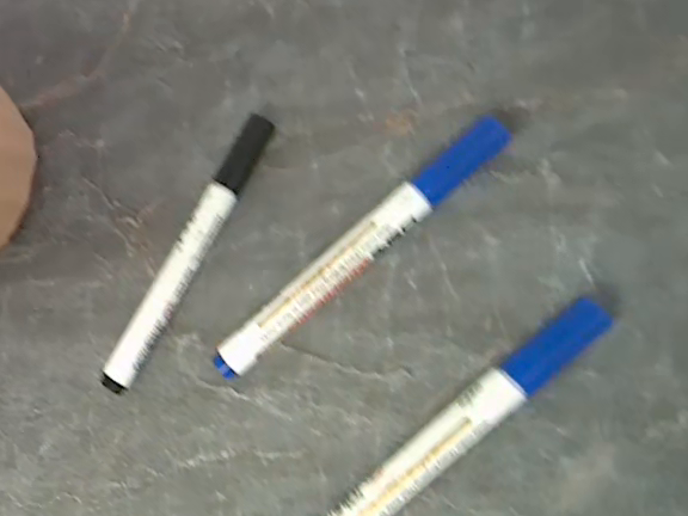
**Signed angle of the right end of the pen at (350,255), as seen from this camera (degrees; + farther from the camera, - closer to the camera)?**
-2

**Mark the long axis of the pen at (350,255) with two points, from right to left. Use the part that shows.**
(502,123) and (219,370)

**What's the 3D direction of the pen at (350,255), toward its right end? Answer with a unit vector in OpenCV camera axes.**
(0.75, -0.67, -0.04)

